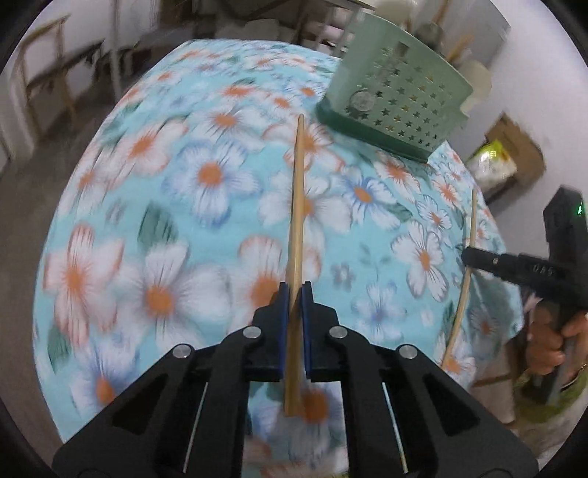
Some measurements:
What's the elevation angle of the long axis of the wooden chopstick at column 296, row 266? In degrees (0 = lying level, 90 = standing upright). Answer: 0 deg
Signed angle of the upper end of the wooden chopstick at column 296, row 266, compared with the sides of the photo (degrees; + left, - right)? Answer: -2
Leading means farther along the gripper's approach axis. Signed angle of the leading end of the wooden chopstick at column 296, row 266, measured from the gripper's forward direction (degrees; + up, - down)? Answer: 45
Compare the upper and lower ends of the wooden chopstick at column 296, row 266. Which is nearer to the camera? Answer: The lower end
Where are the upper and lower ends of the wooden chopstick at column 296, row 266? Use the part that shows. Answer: column 300, row 114 and column 291, row 416
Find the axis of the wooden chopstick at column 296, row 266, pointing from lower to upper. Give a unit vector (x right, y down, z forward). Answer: (0.03, -0.88, 0.47)
